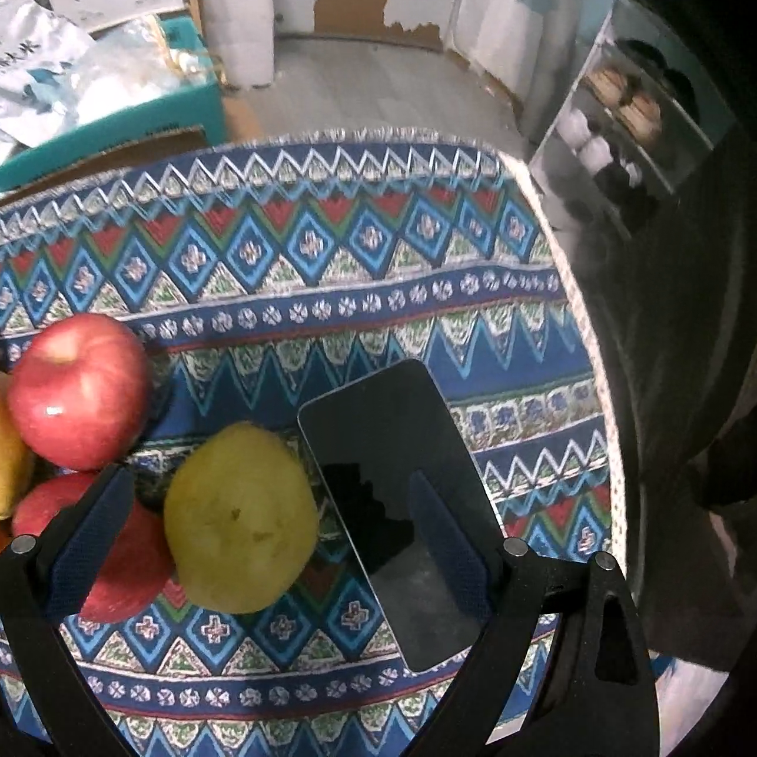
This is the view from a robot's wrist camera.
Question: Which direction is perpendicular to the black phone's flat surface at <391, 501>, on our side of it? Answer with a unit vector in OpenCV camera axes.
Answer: x=0.18, y=-0.29, z=-0.94

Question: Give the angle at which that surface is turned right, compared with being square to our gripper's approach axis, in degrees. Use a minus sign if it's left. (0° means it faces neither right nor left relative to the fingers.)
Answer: -7

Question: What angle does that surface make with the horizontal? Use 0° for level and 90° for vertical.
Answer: 2°

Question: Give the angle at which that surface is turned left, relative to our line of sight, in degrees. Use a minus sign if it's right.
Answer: -13

